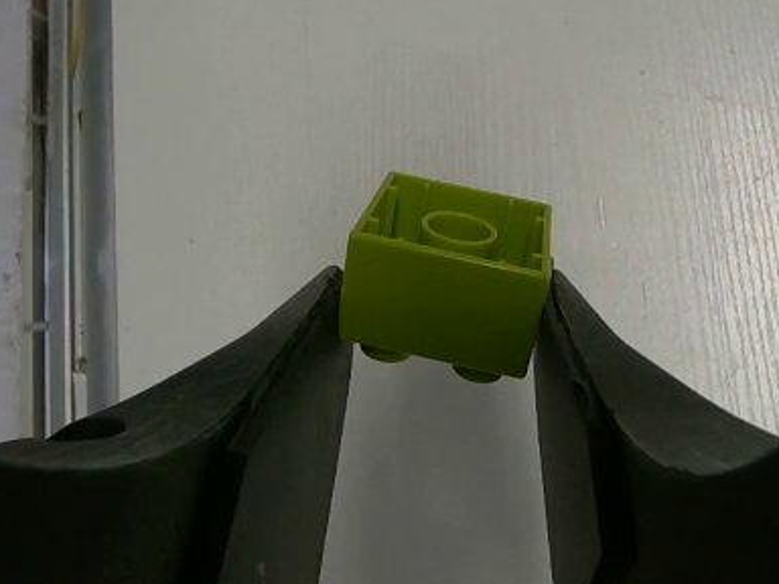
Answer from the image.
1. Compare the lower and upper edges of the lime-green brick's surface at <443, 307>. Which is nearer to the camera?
upper
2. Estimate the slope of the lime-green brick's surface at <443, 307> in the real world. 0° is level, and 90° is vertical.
32°
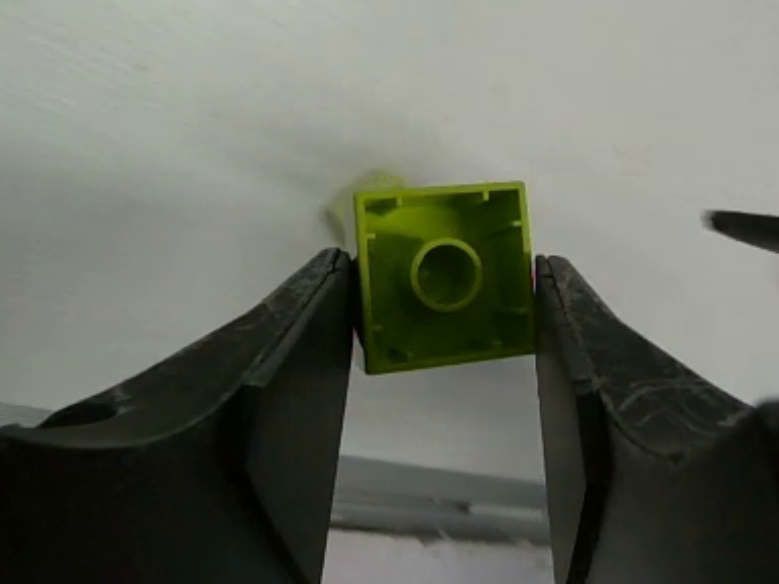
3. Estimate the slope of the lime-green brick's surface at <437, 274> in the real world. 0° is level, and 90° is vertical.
40°
